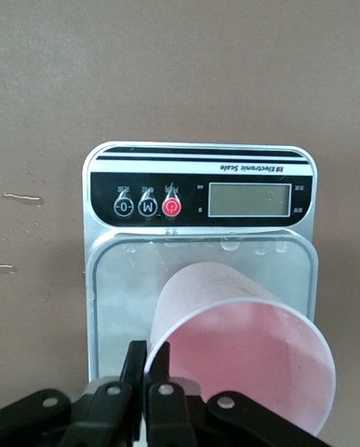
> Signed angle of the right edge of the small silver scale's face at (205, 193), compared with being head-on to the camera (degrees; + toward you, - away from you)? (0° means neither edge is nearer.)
-13
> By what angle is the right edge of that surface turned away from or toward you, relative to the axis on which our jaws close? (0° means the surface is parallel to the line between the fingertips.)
7 deg away.
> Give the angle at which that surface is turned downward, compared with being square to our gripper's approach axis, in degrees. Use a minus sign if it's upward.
4
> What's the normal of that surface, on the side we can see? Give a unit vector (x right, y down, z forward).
x=0.15, y=0.14, z=-0.98
